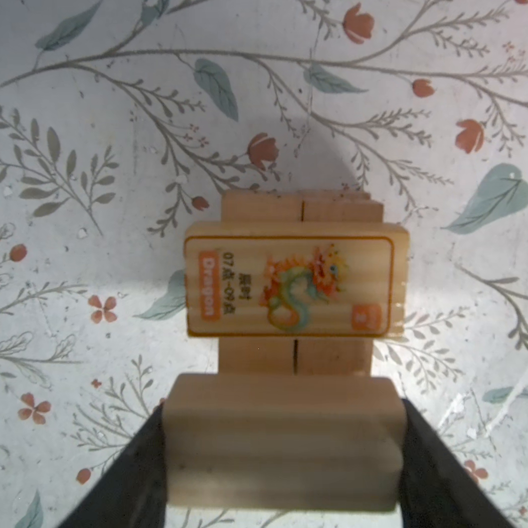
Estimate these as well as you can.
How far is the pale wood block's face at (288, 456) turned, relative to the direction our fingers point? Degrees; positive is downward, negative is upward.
-17
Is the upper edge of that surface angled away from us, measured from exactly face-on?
no
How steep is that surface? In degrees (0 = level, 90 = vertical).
2°
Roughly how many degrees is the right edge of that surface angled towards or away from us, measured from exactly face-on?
towards us by 2°
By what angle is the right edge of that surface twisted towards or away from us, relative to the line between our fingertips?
towards us by 3°
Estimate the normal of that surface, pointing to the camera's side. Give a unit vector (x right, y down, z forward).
(-0.09, 0.26, -0.96)
